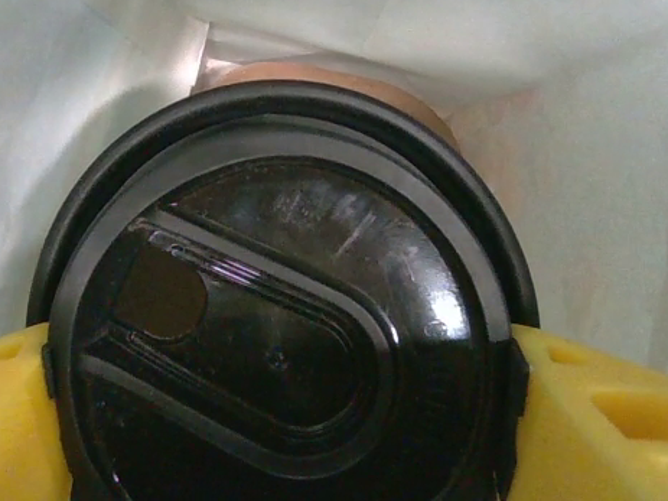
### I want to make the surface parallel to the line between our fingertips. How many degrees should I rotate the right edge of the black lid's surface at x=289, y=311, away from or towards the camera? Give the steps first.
Normal (right, down, forward): x=0.12, y=0.15, z=-0.98
Line between the fingertips: x=1.00, y=0.00, z=0.08
Result: Turn it 2° towards the camera

